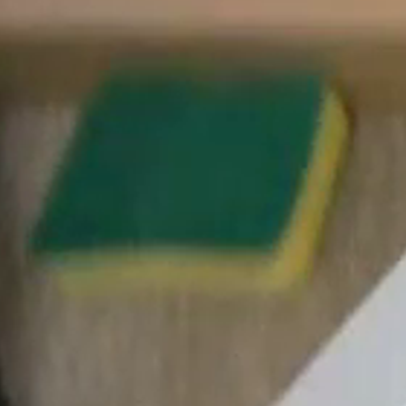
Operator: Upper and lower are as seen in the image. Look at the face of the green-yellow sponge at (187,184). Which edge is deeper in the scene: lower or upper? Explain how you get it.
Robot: Normal (right, down, forward): [-0.43, -0.37, -0.83]
Result: upper
